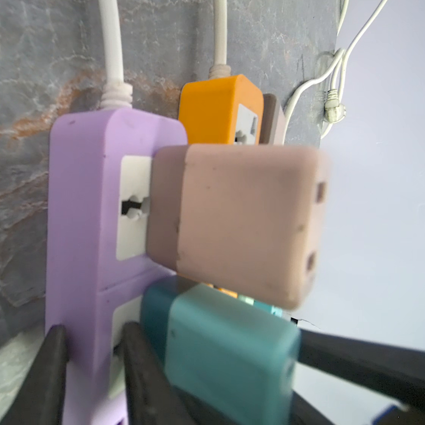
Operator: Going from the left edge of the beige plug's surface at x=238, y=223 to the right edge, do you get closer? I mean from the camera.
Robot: yes
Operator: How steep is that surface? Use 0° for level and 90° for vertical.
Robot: 83°
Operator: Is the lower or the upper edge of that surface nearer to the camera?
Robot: the upper edge
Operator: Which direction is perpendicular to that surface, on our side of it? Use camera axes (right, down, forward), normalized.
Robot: [-0.28, 0.13, -0.95]
